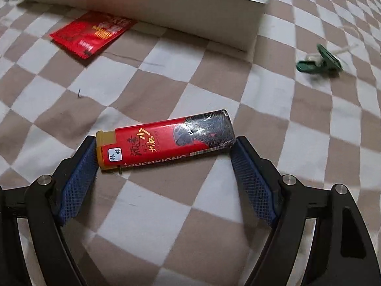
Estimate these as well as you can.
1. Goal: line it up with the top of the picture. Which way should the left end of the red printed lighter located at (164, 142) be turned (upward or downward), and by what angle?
turn it upward by 13°
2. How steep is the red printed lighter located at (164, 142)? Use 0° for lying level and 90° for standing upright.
1°
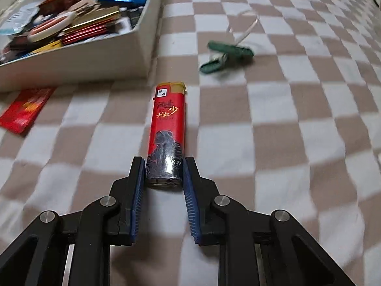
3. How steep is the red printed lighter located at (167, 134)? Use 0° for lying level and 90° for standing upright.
2°
